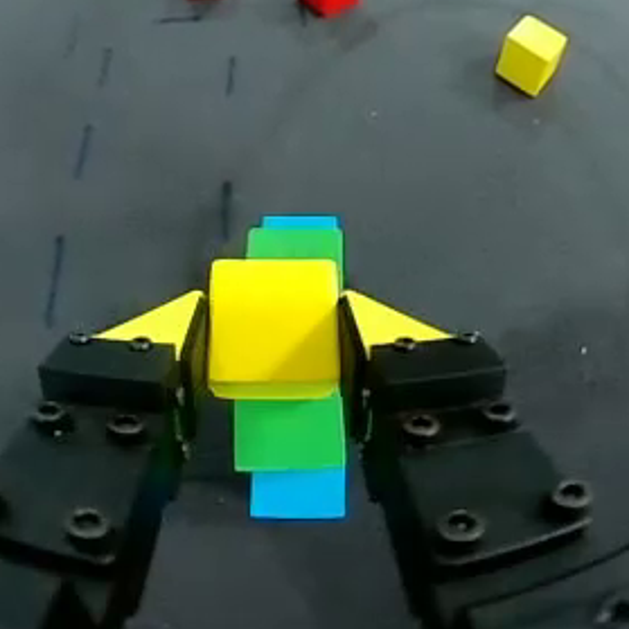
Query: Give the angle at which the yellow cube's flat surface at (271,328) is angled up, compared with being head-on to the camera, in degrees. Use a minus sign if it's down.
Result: 10
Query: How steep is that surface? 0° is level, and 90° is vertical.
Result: 5°
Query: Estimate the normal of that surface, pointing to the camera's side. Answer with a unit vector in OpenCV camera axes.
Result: [0.04, -0.20, -0.98]
